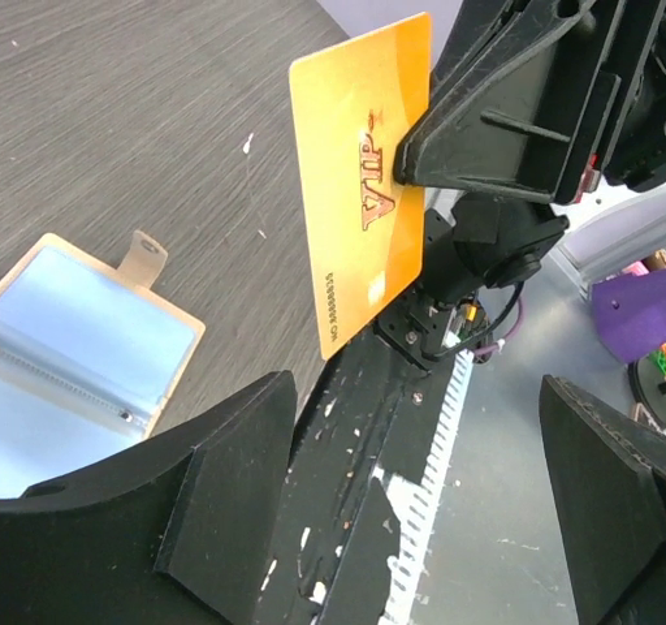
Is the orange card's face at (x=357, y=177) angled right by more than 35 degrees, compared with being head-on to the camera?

yes

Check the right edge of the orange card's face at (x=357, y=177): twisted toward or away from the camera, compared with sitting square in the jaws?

away

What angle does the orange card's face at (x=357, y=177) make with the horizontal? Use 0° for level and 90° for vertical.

46 degrees

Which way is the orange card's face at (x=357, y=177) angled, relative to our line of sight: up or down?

down

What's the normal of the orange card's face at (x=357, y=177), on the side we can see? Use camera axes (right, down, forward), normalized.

(0.78, 0.32, -0.53)

